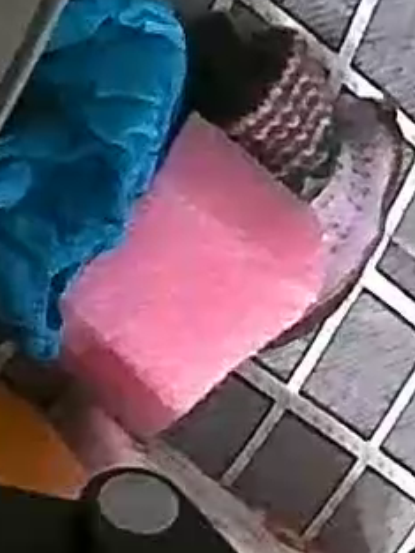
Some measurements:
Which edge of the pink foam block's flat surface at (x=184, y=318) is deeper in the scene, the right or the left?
The left edge

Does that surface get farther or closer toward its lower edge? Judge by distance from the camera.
Farther

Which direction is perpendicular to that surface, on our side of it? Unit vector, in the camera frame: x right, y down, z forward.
(-0.17, 0.66, -0.73)

